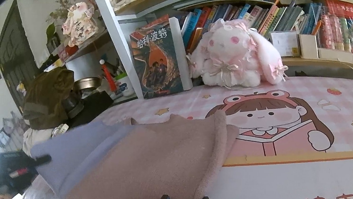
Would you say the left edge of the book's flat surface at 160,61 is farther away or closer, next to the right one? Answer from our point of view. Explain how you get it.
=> Normal (right, down, forward): (-0.60, 0.20, -0.77)
Result: farther away
